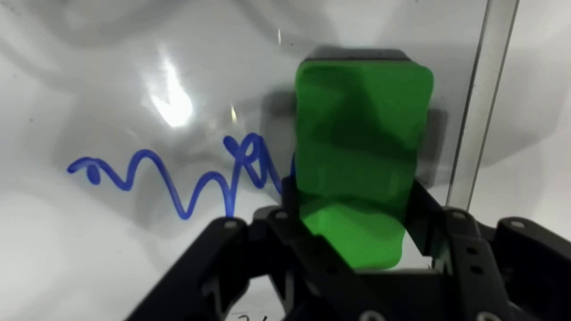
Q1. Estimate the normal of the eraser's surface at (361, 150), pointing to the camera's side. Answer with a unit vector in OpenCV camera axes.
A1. (-0.01, 0.38, -0.93)

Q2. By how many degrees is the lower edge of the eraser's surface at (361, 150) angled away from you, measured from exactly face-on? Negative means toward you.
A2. 21

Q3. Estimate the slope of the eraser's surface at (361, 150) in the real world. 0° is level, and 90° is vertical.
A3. 3 deg

